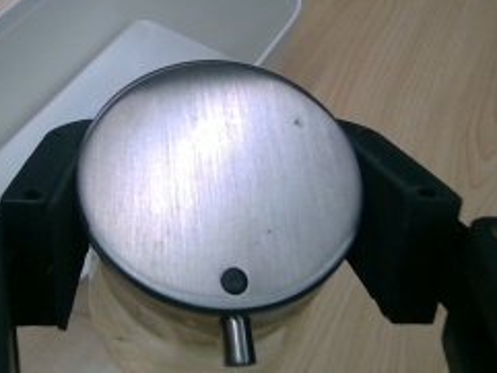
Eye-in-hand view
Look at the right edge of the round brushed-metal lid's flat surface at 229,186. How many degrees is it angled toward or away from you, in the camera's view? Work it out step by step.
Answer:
Normal (right, down, forward): (0.17, -0.46, -0.87)
Result: Away by 9 deg.
